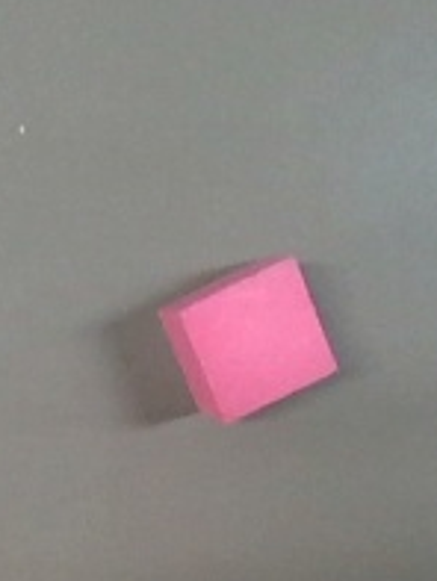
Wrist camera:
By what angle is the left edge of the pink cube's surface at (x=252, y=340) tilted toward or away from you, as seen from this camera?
Toward by 12 deg.
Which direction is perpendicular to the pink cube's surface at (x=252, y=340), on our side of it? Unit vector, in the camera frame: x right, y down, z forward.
[0.18, 0.01, -0.98]
